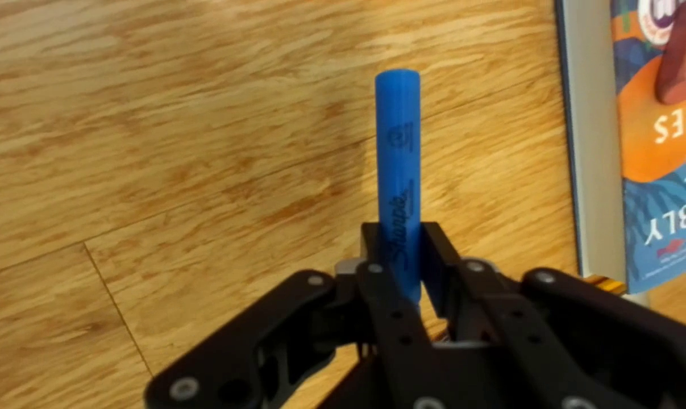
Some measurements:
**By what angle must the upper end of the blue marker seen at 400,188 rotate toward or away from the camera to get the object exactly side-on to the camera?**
Turn it 4° away from the camera.

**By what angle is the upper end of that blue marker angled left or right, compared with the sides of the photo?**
3° left.

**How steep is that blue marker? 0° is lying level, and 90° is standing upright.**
7°.

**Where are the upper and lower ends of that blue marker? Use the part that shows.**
395,69 and 405,304

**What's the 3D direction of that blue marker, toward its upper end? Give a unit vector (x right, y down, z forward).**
[-0.06, -0.99, -0.10]

